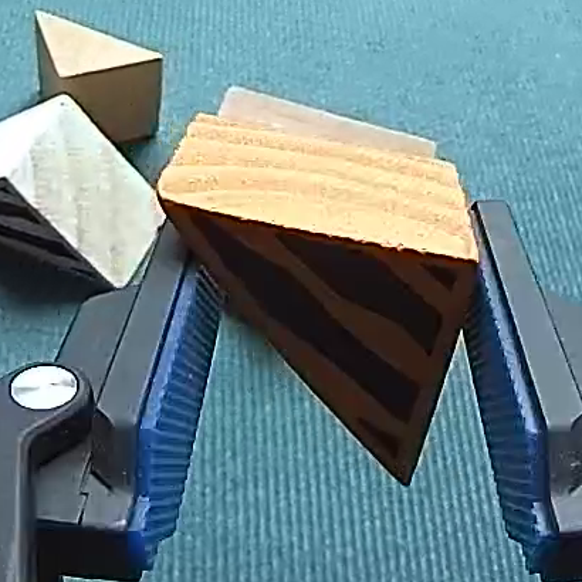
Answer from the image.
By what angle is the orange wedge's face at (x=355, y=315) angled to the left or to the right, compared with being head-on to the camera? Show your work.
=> Normal (right, down, forward): x=-0.16, y=0.64, z=-0.75
Result: to the left by 8 degrees
